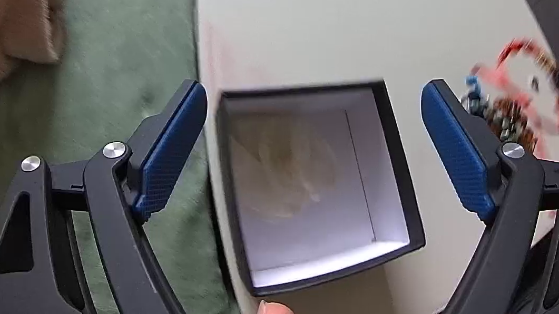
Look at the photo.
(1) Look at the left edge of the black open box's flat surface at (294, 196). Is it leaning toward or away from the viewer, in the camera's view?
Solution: toward the viewer
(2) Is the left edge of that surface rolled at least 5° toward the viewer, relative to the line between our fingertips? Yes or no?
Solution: yes
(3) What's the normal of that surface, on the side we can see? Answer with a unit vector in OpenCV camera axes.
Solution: x=0.26, y=-0.06, z=-0.96
